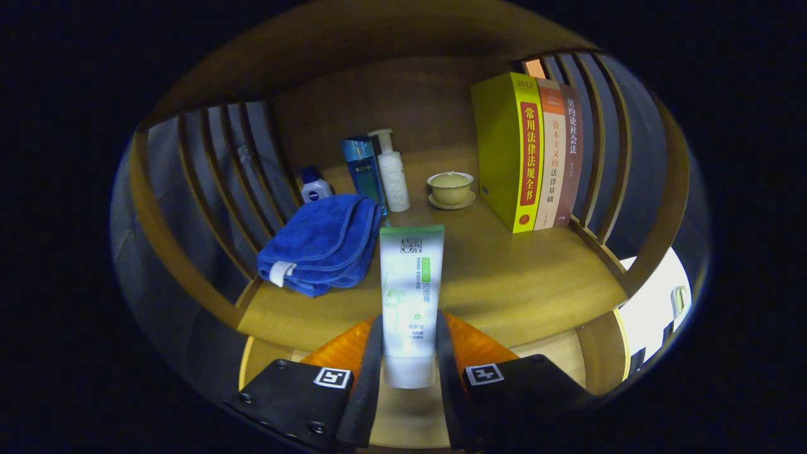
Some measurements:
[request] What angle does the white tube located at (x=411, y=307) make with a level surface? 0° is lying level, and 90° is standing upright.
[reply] 35 degrees
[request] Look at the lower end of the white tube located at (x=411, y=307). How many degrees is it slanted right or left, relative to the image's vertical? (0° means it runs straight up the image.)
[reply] left by 2 degrees
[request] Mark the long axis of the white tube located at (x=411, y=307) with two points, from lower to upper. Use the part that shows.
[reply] (x=407, y=388) and (x=413, y=224)
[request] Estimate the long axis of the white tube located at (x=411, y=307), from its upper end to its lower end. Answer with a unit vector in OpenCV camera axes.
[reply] [-0.04, 0.95, -0.32]
